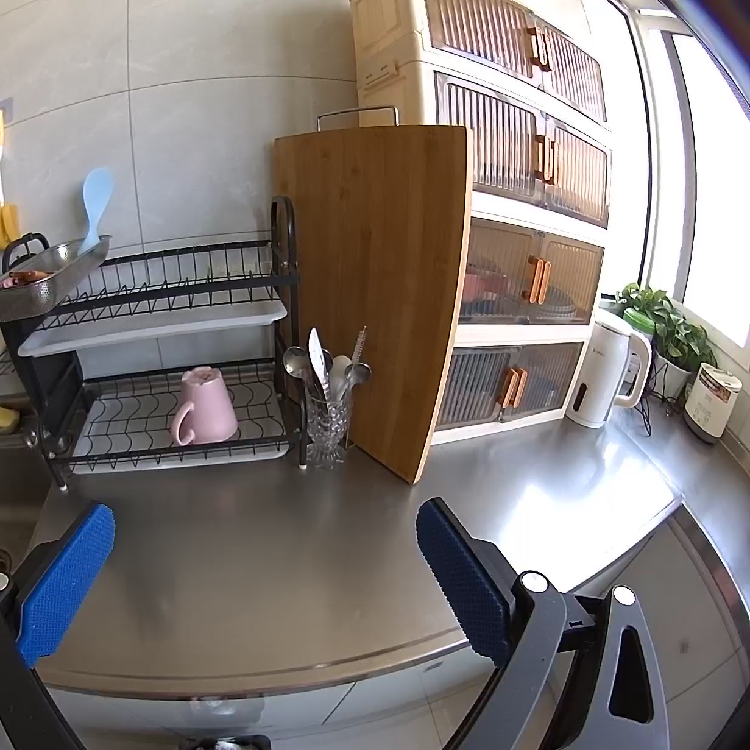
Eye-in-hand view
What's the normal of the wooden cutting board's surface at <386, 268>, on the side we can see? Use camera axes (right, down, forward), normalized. [-0.65, 0.29, -0.70]
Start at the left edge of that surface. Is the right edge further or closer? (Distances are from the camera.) closer
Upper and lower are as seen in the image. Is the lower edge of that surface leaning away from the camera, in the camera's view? yes
